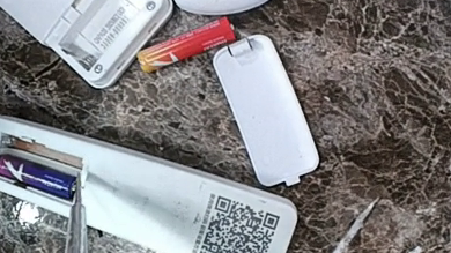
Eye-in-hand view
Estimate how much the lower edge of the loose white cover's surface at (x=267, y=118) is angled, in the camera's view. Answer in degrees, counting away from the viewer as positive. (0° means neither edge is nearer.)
-1
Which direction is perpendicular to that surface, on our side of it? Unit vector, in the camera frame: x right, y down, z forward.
x=-0.11, y=0.00, z=-0.99
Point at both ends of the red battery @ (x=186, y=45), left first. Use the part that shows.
(x=139, y=64) and (x=233, y=28)
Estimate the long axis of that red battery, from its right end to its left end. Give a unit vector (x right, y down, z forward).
x=-0.95, y=0.31, z=0.09
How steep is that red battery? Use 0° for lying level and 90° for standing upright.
0°.
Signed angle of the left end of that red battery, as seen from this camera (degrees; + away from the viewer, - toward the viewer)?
6
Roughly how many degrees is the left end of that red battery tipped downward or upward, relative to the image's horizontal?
21° down.
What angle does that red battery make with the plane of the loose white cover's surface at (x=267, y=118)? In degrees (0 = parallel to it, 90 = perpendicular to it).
1°.
